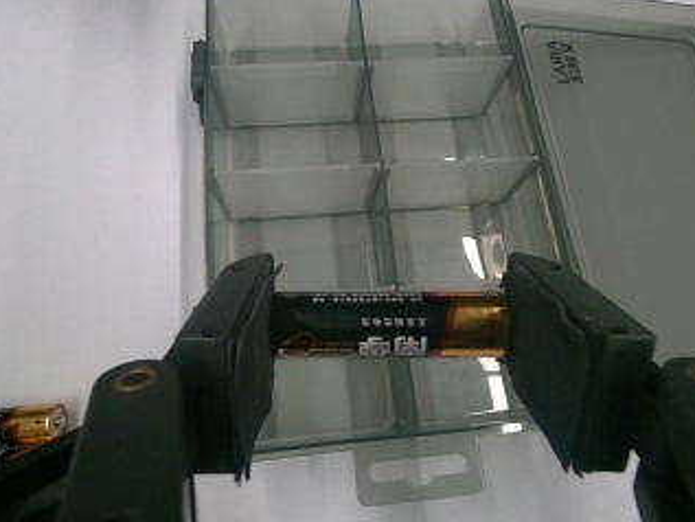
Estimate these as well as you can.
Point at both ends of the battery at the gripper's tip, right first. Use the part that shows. x=509, y=326 and x=271, y=322
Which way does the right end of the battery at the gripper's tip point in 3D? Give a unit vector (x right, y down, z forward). (1.00, 0.02, 0.00)
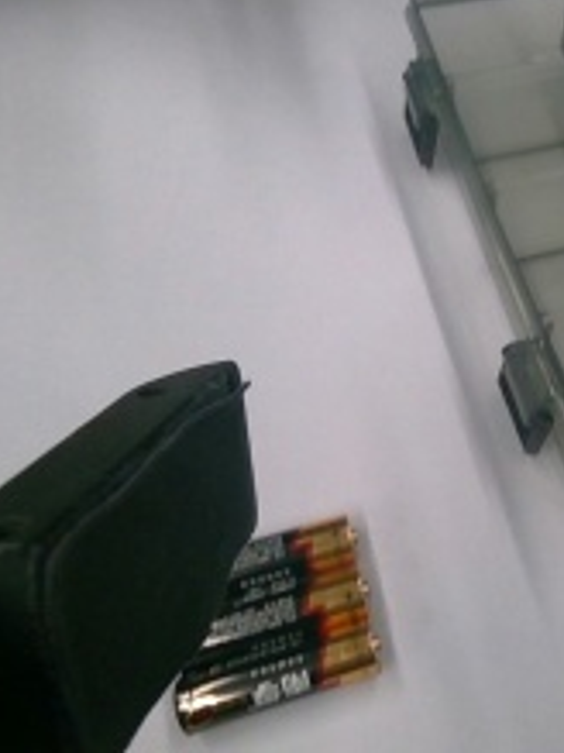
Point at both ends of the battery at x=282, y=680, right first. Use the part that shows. x=378, y=651 and x=176, y=711
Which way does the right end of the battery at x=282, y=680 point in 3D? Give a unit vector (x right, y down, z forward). (0.97, -0.22, -0.12)
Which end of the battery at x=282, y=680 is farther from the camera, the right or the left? Left.
